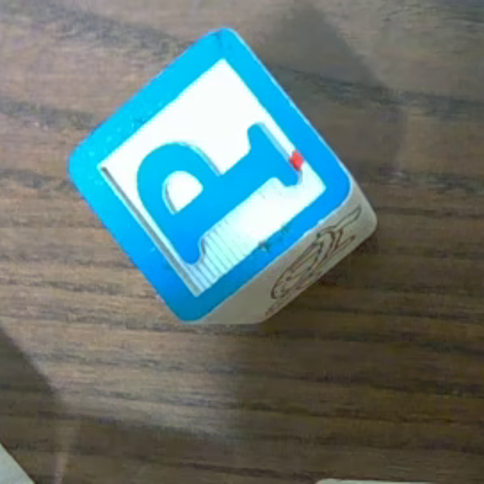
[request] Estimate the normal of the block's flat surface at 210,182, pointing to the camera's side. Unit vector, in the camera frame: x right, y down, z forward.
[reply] x=-0.31, y=-0.11, z=-0.94
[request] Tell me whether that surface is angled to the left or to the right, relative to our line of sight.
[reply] to the left
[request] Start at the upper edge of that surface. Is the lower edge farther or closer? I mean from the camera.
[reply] closer
